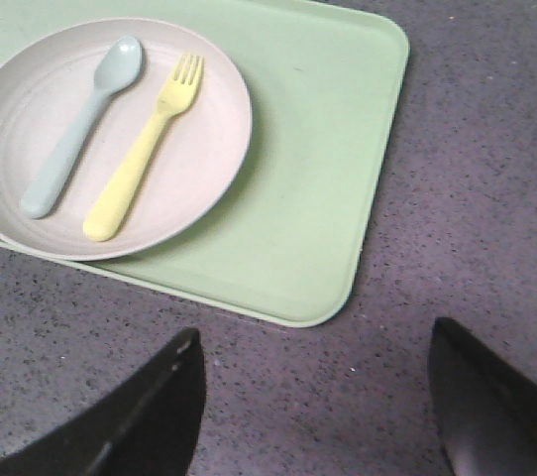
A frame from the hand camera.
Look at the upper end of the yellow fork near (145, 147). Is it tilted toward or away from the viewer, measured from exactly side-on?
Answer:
Away from the viewer.
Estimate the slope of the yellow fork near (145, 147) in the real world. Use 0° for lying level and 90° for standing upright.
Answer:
2 degrees.
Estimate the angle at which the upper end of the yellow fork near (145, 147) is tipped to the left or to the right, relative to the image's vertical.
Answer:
30 degrees to the right.
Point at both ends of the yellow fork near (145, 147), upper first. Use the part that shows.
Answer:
(198, 55) and (91, 239)
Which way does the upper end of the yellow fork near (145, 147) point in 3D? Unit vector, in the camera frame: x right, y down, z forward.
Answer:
[0.35, -0.86, 0.37]
